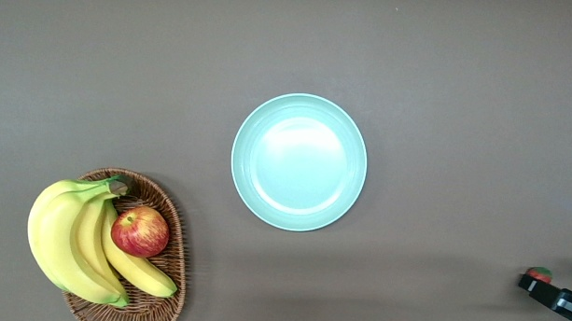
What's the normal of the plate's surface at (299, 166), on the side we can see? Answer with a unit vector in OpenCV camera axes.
[-0.10, -0.04, -0.99]
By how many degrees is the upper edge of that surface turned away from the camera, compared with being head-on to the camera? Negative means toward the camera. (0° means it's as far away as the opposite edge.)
2
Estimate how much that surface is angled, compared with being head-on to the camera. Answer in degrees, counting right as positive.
-4
